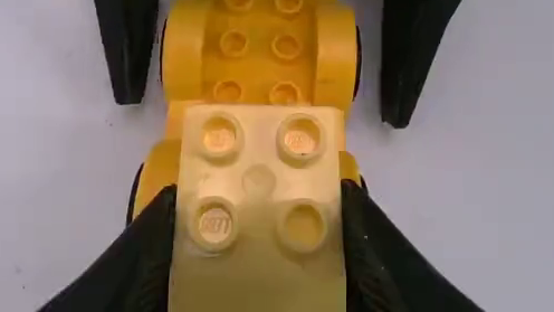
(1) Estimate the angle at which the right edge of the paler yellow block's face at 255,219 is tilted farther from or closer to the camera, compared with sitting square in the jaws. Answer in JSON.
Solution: {"direction": "closer", "degrees": 2}
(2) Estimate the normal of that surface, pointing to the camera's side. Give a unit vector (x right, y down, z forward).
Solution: x=0.01, y=-0.12, z=-0.99
